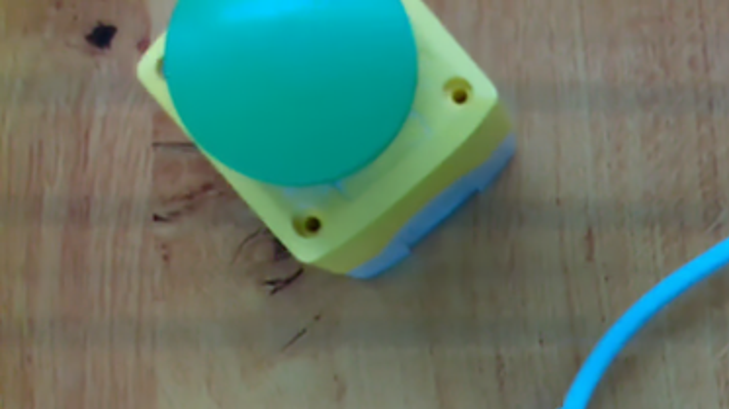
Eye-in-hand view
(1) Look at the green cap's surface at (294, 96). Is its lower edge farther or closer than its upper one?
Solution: Closer
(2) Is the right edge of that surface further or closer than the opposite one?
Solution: Closer
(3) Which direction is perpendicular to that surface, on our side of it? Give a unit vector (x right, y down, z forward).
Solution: (-0.22, -0.11, -0.97)
